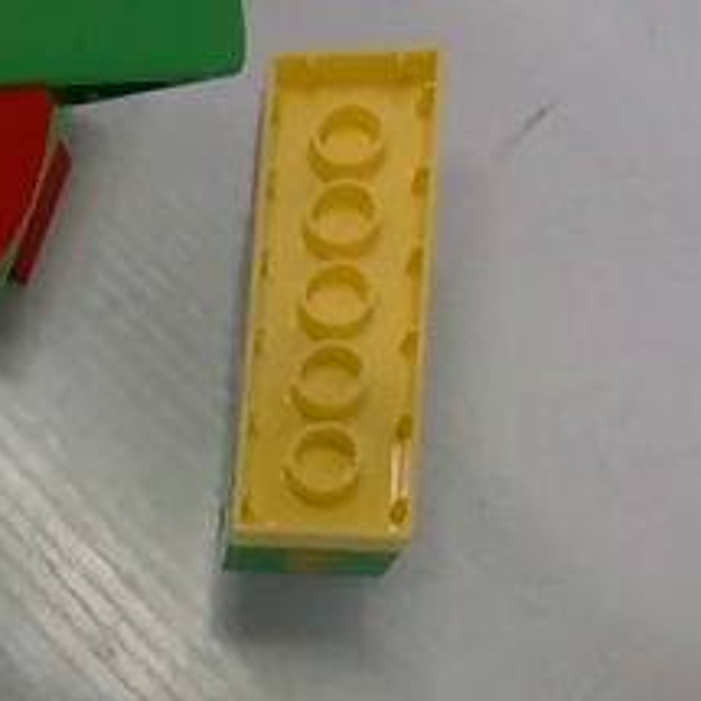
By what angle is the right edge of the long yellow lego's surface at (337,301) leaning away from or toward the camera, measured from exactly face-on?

5° away.

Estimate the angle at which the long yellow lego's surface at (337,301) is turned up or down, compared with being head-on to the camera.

24° up.

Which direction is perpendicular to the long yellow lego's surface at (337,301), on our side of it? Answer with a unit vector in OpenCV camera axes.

[0.09, -0.38, -0.92]

